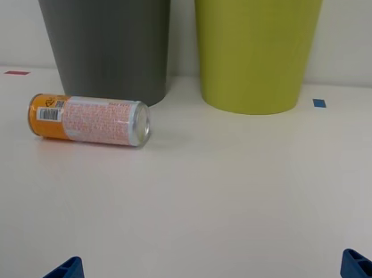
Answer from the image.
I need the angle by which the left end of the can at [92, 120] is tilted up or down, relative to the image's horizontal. 6° up
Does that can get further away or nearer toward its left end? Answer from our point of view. further away
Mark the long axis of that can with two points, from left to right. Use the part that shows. [27, 113] and [149, 126]
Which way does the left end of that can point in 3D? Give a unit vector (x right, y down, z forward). (-0.97, -0.11, 0.20)
